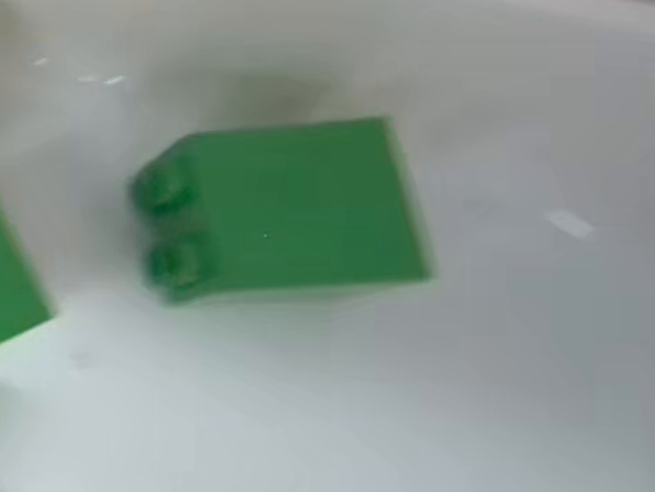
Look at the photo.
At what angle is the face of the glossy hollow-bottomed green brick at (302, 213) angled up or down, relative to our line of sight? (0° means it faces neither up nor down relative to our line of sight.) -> 10 degrees up
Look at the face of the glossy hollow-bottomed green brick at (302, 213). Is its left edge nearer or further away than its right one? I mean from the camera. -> Nearer
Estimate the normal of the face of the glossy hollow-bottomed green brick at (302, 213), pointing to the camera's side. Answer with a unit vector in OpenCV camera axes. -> x=0.40, y=-0.13, z=-0.91
